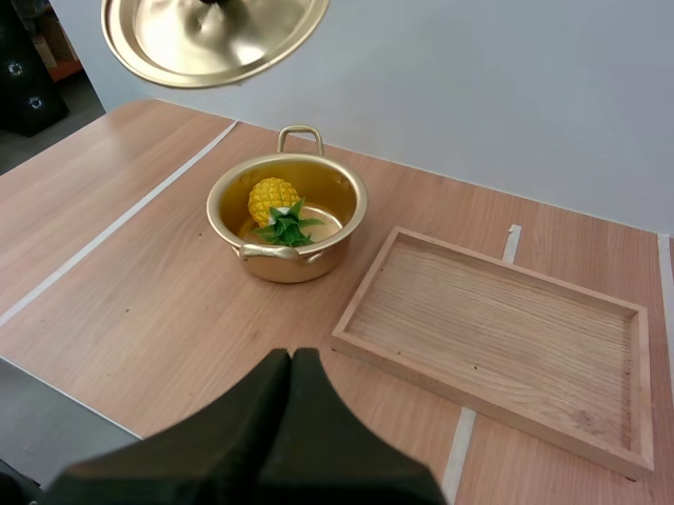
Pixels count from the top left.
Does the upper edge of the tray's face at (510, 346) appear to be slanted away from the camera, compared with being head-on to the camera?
yes

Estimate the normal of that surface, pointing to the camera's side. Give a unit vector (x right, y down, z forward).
(-0.01, -0.67, -0.74)

